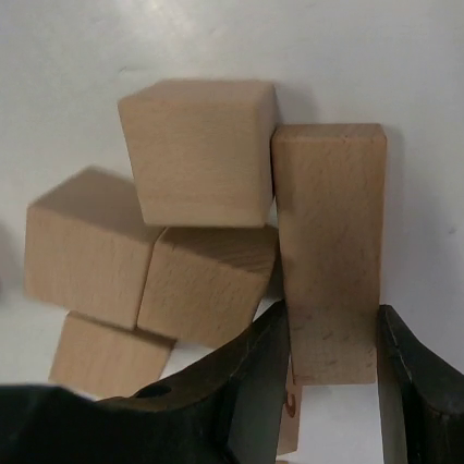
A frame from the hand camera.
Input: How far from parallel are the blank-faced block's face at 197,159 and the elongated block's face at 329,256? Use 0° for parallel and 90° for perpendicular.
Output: 3 degrees
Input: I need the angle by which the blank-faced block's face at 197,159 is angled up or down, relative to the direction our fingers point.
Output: 21 degrees up
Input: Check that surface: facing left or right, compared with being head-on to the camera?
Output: left
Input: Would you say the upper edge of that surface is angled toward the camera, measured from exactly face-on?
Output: yes
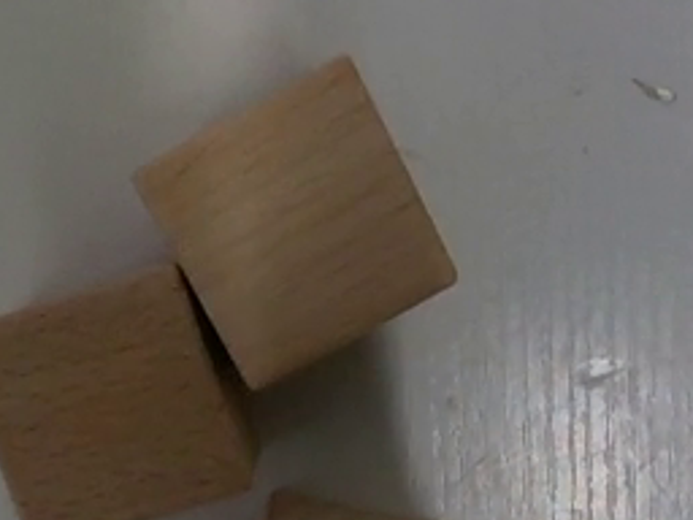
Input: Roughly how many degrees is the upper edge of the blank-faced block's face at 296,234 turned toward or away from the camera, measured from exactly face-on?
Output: 2 degrees away
